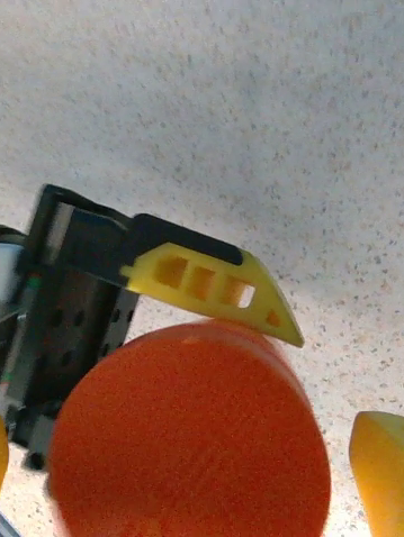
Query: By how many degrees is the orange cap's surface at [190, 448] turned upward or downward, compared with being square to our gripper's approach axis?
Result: upward by 31°
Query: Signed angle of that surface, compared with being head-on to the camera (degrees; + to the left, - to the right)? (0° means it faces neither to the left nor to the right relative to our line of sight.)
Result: 7
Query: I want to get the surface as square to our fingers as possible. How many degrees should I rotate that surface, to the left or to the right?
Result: turn it to the right by 10°
